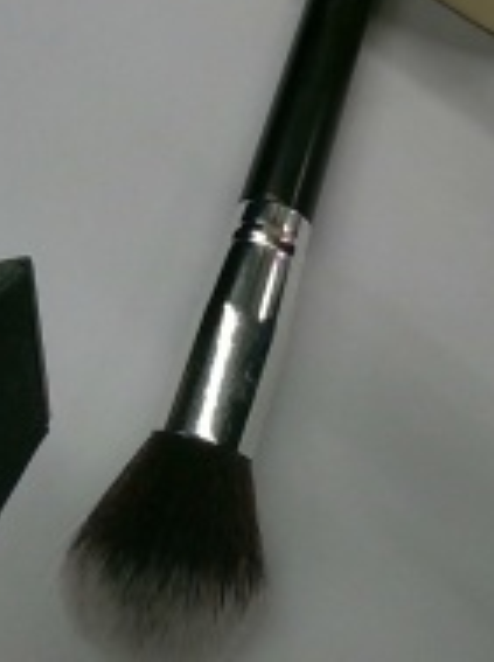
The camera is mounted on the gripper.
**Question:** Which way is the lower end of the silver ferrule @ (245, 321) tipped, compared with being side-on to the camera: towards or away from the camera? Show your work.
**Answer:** Ends: lower (209, 442); upper (280, 204)
Axis, upper to lower (right, down, forward): x=-0.27, y=0.92, z=-0.29
Result: Towards

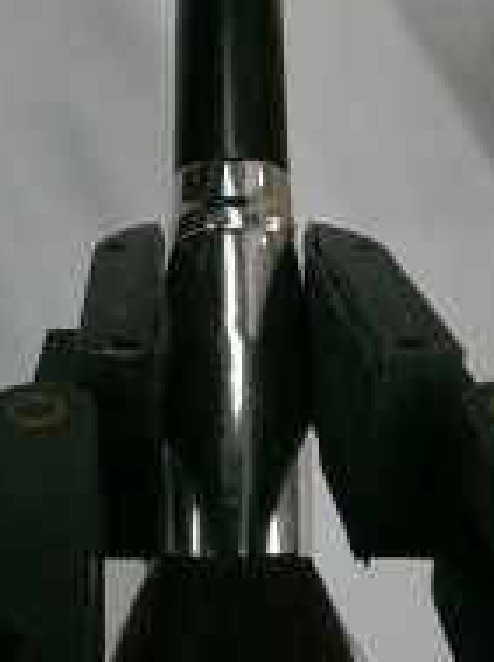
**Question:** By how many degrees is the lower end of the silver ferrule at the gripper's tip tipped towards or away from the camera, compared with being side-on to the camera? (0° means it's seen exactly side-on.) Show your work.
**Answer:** Ends: lower (234, 556); upper (233, 162)
Axis, upper to lower (right, down, forward): x=0.00, y=0.99, z=-0.13
Result: 6 deg towards

